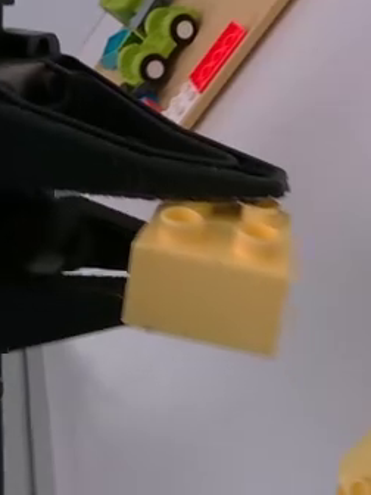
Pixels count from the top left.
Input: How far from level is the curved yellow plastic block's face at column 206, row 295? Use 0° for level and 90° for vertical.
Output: 62°
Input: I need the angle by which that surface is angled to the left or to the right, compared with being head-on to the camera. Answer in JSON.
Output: {"direction": "left", "degrees": 2}
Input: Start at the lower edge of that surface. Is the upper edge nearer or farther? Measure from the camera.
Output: nearer
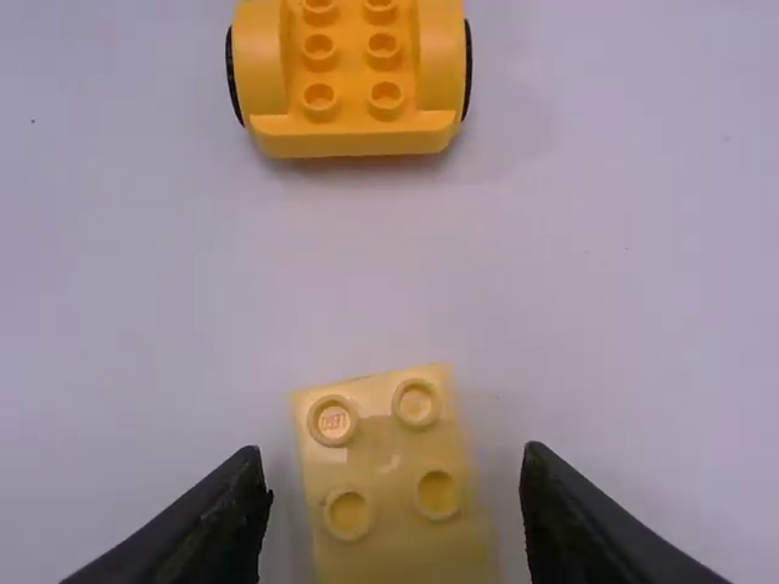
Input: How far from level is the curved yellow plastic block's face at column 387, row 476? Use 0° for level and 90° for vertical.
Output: 5°
